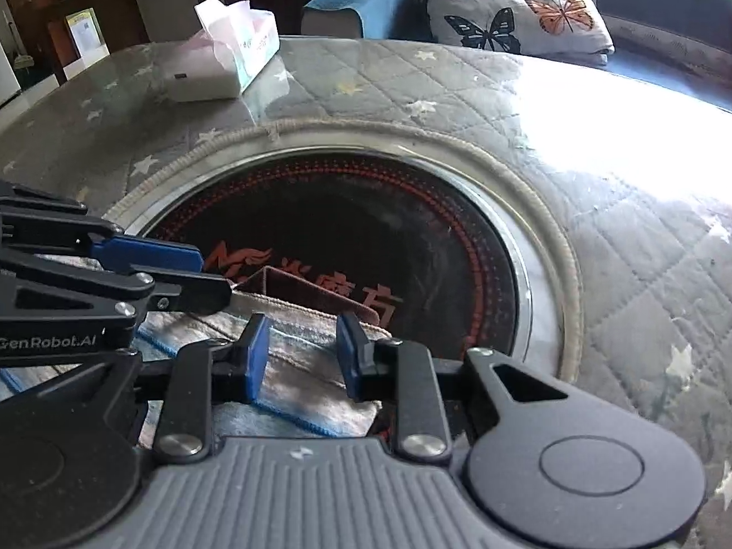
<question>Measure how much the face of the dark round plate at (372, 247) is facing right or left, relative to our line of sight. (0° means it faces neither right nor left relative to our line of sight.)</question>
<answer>Left by 4 degrees.</answer>
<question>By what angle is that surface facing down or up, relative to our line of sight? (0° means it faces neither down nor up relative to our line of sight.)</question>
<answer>Up by 43 degrees.</answer>
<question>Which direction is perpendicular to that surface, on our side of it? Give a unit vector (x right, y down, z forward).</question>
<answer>[-0.06, -0.63, -0.77]</answer>
